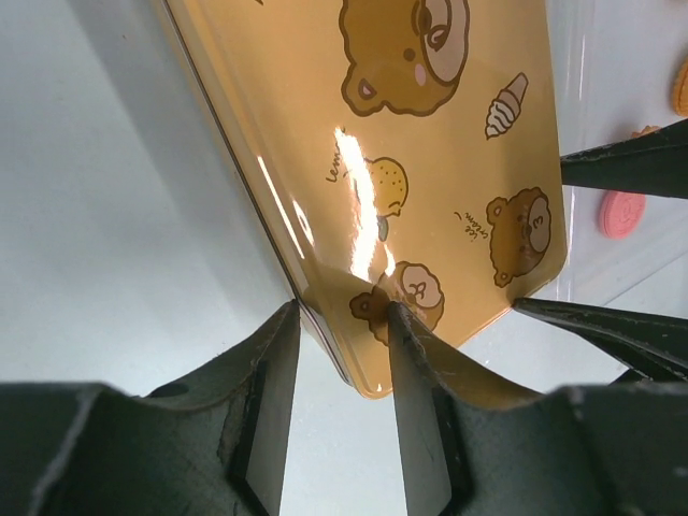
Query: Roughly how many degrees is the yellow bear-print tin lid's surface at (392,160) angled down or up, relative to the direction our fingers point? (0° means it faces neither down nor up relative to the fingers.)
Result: Up by 30°.
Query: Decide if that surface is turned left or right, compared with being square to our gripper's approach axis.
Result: Right.
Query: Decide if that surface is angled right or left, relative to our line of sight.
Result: Right.
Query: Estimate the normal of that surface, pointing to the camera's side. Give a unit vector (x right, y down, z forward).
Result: x=0.44, y=0.31, z=-0.84
